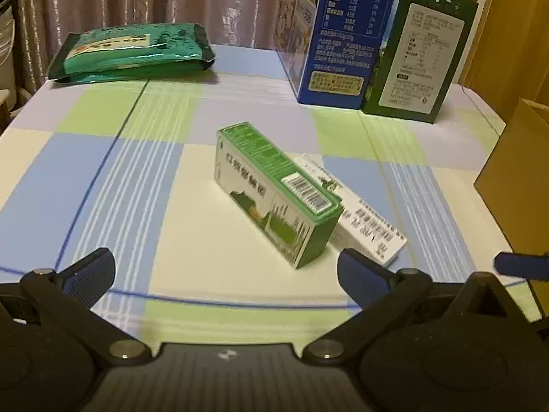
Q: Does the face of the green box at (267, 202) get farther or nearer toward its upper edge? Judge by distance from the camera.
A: nearer
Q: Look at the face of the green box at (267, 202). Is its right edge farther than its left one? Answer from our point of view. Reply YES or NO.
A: NO
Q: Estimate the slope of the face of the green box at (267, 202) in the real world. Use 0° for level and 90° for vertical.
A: 90°
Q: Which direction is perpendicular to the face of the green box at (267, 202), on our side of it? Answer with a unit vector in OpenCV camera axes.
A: (-0.75, 0.38, -0.55)
